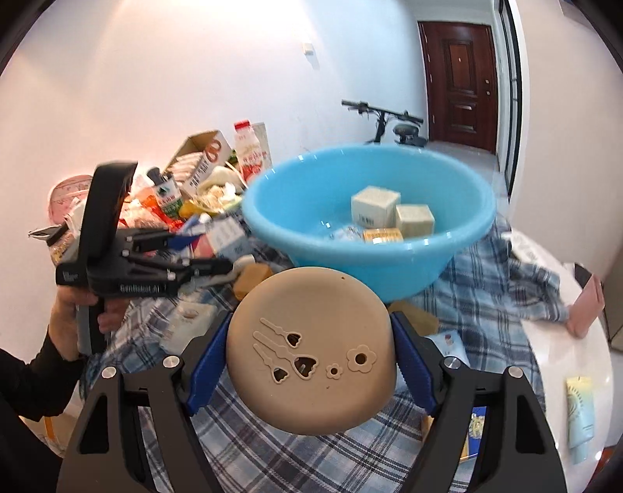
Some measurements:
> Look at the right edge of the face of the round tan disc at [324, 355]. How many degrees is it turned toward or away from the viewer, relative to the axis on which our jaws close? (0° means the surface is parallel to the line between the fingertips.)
away by 2°
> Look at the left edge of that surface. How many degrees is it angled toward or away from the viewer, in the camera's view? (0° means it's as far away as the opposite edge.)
toward by 5°
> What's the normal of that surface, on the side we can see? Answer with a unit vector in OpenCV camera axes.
x=0.04, y=-0.53, z=-0.85
